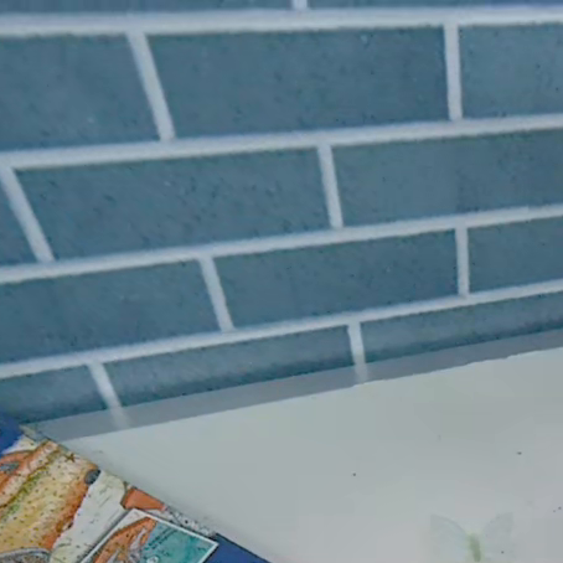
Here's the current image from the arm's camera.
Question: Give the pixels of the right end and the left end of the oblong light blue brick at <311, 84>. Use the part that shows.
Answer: <448, 78> and <163, 90>

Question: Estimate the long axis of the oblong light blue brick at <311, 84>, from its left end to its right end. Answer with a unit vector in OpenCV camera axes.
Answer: x=0.97, y=-0.22, z=0.10

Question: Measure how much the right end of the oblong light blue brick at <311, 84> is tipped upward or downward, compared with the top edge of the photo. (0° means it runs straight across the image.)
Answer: 3° upward

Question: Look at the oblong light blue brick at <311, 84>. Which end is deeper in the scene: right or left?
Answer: The right end

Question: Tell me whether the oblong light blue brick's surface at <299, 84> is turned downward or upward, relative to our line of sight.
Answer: Downward

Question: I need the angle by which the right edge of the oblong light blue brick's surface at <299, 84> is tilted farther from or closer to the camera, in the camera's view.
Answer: 13° farther from the camera

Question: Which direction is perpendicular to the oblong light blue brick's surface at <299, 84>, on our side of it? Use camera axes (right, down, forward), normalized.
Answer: x=0.20, y=0.54, z=-0.82

